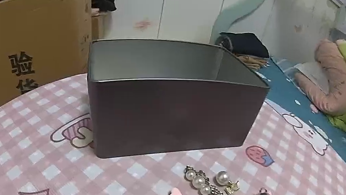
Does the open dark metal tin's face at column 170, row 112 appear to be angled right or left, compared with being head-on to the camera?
Right
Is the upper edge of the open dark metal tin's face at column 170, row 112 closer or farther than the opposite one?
Closer
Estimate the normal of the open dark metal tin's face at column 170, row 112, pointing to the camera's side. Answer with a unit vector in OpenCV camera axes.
[0.29, 0.53, -0.79]
